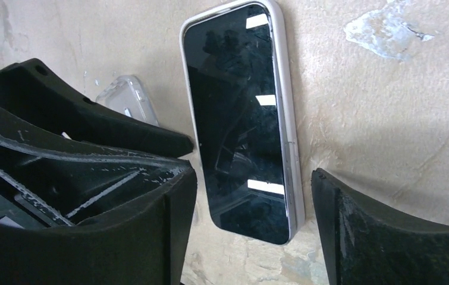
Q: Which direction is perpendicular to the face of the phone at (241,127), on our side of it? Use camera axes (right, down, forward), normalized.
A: (-0.62, 0.25, -0.74)
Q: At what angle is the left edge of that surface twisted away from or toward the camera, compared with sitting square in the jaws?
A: Away by 32 degrees
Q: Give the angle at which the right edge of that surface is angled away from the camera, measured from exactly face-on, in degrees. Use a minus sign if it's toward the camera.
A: -36
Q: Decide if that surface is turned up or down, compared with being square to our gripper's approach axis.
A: Up
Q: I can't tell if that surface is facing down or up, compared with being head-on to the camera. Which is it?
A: Down
